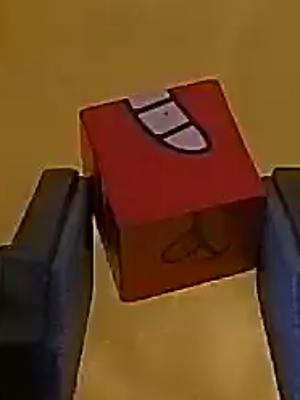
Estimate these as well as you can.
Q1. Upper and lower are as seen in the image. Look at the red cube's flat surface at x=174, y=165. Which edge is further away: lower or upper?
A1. the upper edge

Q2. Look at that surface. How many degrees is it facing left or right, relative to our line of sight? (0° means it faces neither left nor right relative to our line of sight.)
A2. left by 5°

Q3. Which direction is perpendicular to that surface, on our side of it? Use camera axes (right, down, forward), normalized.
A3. x=-0.08, y=-0.67, z=-0.74

